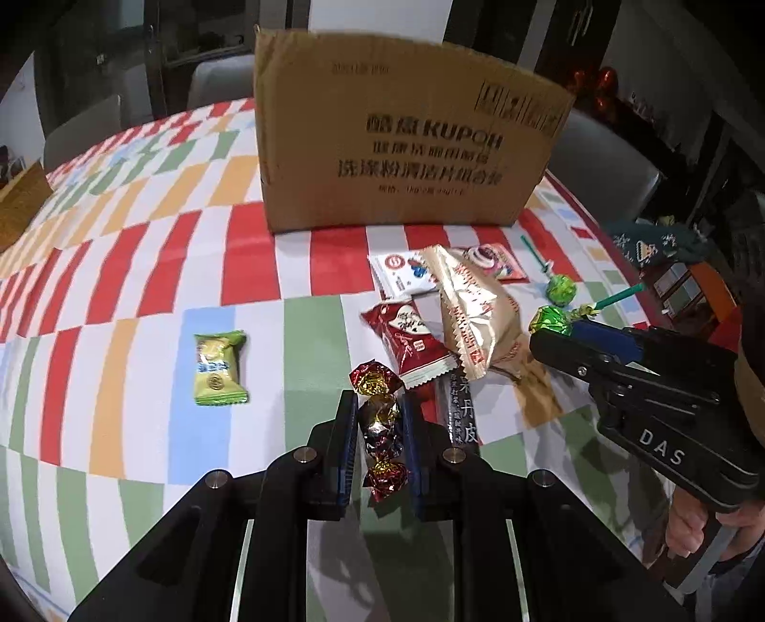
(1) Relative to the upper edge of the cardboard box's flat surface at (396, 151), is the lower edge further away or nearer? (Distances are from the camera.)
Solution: further away
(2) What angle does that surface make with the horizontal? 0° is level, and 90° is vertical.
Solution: 89 deg
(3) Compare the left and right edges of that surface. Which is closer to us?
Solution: left
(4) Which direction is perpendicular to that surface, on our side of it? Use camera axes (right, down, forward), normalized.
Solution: (0.24, 0.82, -0.51)
